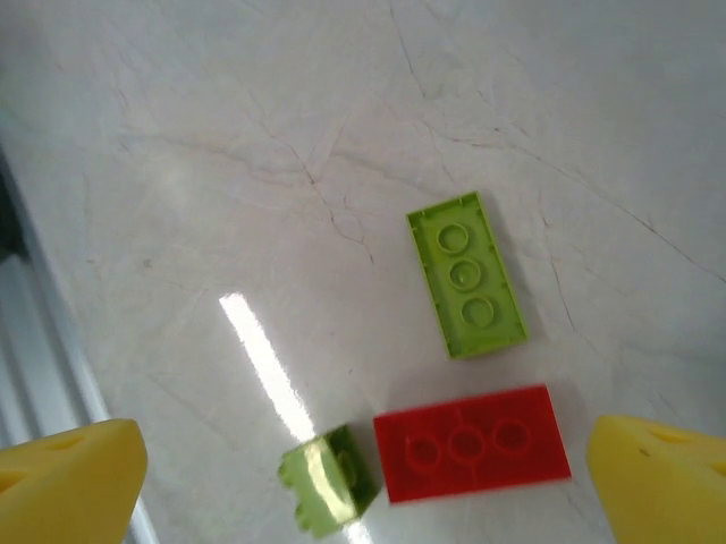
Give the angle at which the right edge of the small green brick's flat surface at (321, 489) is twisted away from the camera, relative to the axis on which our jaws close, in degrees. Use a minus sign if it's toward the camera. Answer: -15
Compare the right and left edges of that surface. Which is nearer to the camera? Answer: The right edge
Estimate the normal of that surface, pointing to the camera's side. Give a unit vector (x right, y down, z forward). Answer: (-0.26, -0.20, -0.95)
